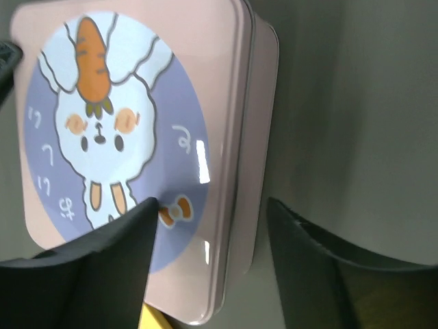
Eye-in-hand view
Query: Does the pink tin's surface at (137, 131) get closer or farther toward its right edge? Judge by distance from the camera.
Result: Closer.
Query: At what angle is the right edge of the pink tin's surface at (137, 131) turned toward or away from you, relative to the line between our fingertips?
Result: 28° toward.
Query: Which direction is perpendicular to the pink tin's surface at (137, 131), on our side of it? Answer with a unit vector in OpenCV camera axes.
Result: x=-0.45, y=0.15, z=-0.88
